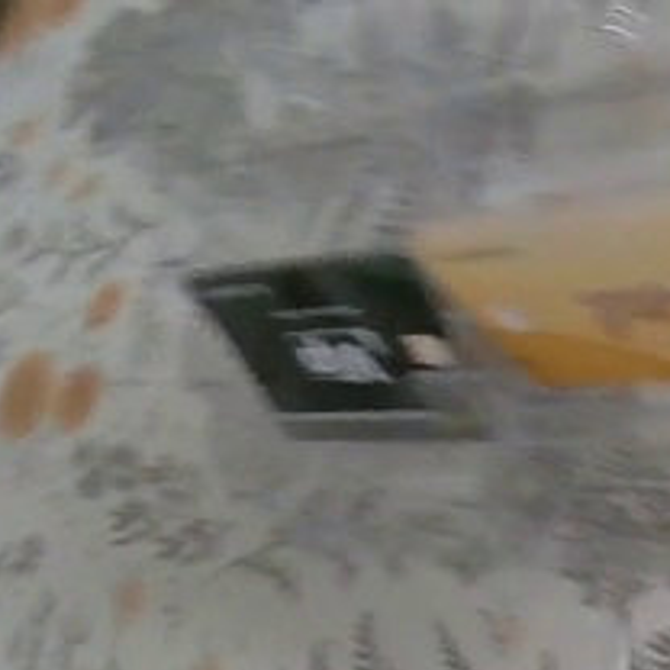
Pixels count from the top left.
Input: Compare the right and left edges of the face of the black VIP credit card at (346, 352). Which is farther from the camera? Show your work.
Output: Normal (right, down, forward): (-0.57, 0.56, -0.60)
Result: the left edge
